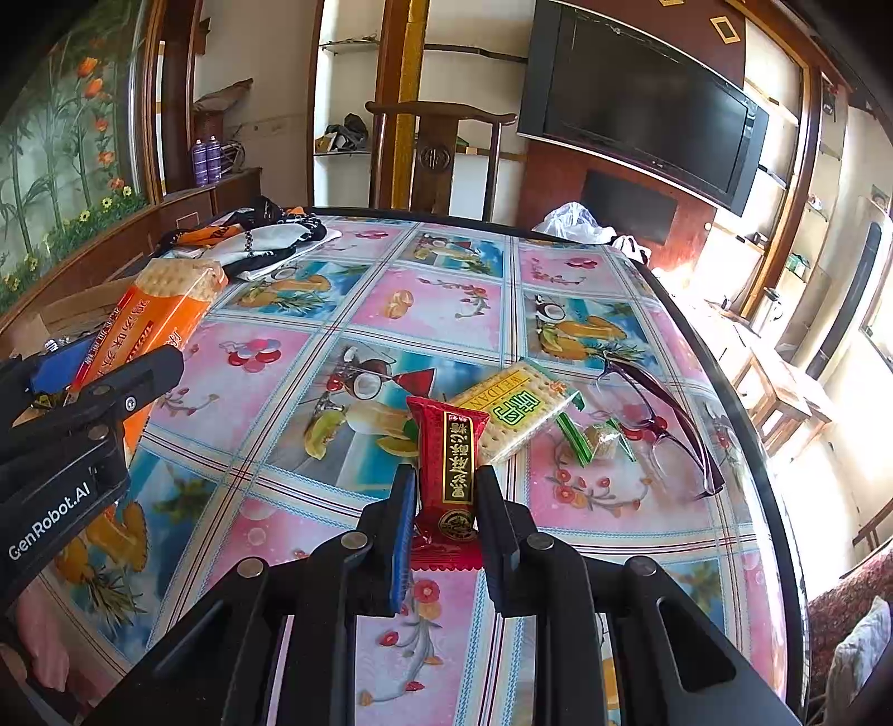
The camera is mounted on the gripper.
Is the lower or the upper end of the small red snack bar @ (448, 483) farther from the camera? Upper.
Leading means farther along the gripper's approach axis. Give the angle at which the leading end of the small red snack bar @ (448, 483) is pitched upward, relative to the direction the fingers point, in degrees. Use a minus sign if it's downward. 39
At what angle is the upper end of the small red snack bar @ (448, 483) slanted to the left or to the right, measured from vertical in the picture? 2° right.
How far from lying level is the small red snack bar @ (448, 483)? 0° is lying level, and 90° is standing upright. 11°.
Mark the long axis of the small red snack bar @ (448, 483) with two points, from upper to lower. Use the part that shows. (450, 396) and (445, 570)
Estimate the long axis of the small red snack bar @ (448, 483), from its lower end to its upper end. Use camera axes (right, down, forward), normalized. x=0.03, y=-0.77, z=0.64
